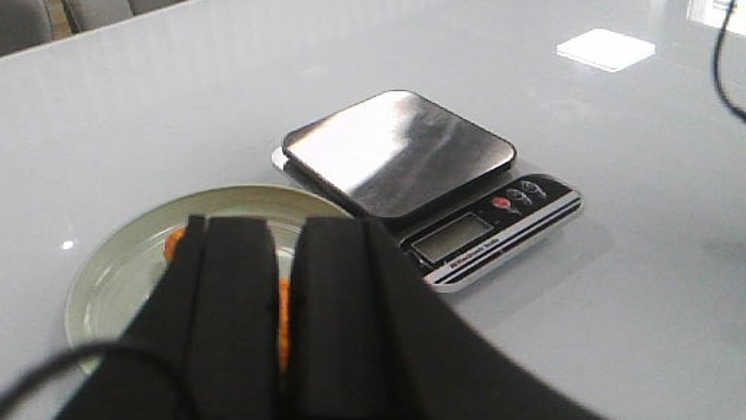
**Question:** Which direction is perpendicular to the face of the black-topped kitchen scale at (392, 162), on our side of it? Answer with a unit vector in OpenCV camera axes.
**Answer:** [-0.02, -0.79, -0.62]

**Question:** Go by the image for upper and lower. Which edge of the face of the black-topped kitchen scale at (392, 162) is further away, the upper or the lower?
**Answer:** the upper edge

